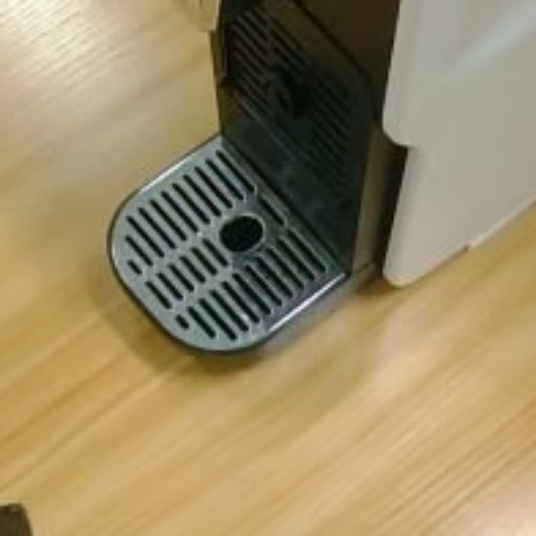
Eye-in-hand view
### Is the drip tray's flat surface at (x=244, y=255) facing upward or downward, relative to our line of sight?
up

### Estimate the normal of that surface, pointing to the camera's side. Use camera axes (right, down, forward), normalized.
[-0.01, -0.48, -0.88]

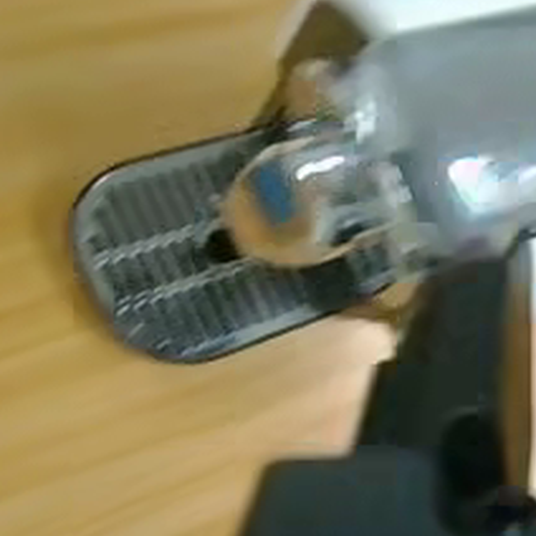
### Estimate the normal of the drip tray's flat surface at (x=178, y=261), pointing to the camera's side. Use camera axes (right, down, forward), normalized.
[0.15, -0.01, -0.99]

